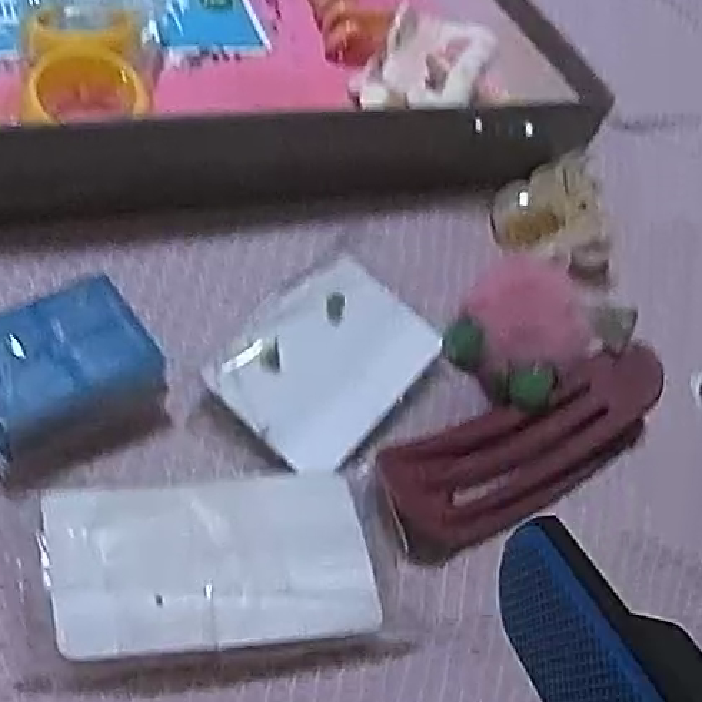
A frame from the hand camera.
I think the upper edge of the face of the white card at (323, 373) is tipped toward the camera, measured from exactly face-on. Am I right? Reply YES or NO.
NO
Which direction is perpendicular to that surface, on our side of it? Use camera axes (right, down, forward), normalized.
(0.37, -0.55, -0.75)
